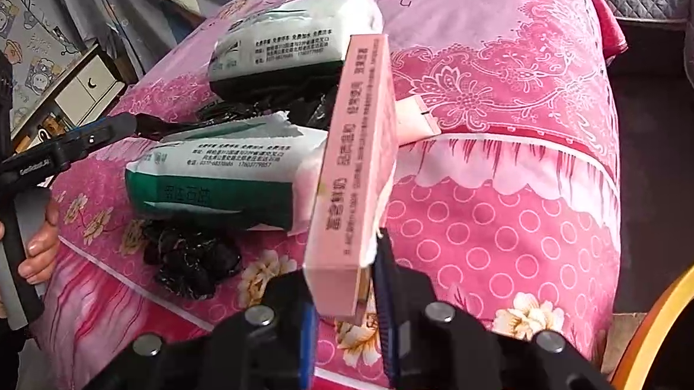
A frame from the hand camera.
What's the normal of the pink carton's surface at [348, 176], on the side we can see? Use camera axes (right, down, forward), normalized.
[-0.15, -0.56, -0.82]
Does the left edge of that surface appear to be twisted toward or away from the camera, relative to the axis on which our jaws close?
away
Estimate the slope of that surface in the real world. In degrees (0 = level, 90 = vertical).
11°
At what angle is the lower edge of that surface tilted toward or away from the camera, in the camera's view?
toward by 37°
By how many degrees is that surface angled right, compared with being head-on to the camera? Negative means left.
-10
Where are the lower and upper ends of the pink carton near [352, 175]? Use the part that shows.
[330, 317] and [374, 33]
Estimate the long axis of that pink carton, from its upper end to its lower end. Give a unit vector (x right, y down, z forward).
[-0.13, 0.82, -0.55]
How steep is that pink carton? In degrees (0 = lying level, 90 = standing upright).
2°
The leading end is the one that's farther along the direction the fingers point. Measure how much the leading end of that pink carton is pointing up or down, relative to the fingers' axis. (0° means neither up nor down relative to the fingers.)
up by 35°
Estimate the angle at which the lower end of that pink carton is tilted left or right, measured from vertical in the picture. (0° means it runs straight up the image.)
left by 9°
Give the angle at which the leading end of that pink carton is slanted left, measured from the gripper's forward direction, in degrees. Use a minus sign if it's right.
-10
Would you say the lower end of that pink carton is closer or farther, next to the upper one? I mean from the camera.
closer
